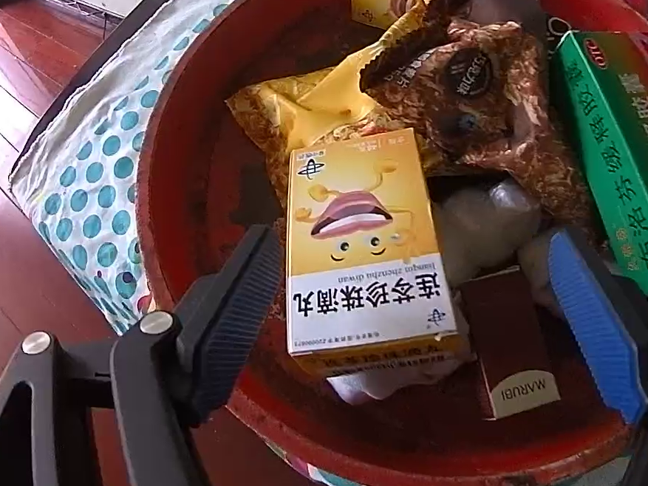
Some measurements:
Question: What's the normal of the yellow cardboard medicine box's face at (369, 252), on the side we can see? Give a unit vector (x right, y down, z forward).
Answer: [-0.28, -0.48, -0.83]

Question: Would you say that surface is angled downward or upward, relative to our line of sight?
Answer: Upward

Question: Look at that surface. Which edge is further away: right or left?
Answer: The left edge

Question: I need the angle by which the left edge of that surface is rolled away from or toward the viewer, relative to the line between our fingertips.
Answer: 8° away from the viewer

